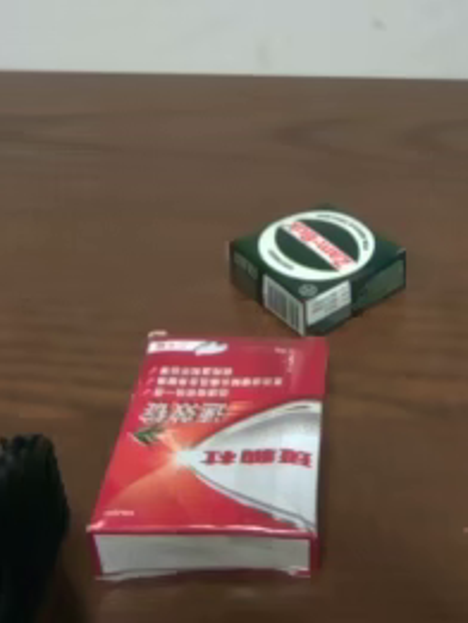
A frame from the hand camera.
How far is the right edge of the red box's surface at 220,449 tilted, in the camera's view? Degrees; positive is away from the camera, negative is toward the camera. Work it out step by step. Normal (right, down, forward): (-0.10, -0.74, -0.67)
Result: -9
